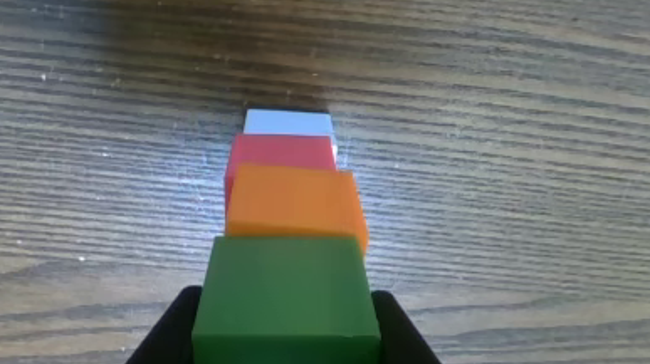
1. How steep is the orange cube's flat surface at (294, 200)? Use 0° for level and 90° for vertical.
81°
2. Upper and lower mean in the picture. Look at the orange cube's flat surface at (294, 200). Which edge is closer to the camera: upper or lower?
lower
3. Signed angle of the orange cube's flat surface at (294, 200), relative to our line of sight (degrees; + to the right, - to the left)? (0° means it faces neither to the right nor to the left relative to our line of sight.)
4
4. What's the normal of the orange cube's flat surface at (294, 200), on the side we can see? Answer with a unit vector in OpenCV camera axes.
[0.07, -0.82, -0.57]
